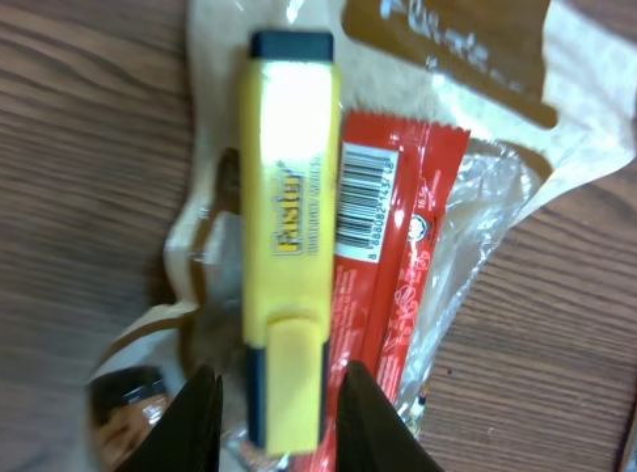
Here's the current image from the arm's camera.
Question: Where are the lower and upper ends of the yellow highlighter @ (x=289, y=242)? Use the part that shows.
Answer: (x=280, y=454) and (x=298, y=30)

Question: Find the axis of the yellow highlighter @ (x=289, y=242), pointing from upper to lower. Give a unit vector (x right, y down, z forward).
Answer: x=-0.05, y=0.98, z=0.18

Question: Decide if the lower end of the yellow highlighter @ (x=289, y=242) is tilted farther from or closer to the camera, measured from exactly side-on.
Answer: farther

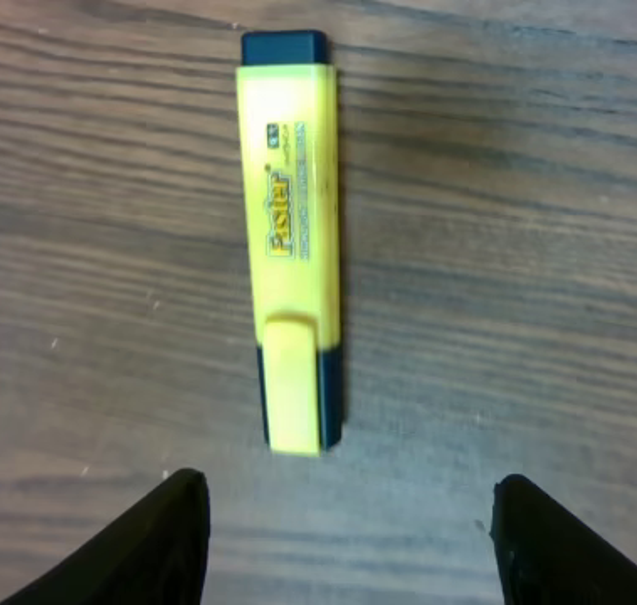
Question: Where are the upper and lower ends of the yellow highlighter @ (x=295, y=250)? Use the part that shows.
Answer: (x=288, y=30) and (x=302, y=455)

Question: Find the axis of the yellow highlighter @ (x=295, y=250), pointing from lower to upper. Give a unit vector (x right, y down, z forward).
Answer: x=-0.02, y=-0.95, z=-0.31

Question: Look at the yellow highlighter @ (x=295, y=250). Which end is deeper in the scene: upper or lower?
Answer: lower

